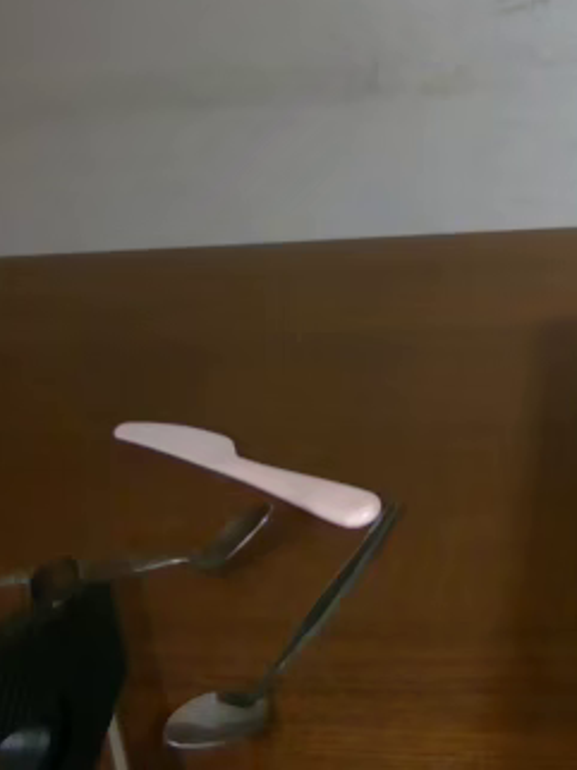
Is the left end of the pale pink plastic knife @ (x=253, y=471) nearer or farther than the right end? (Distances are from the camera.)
farther
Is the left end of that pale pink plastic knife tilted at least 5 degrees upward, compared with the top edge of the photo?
yes
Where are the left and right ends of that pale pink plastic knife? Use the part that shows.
(x=122, y=417) and (x=376, y=521)
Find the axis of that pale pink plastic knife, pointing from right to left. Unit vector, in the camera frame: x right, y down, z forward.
x=-0.68, y=-0.22, z=0.70
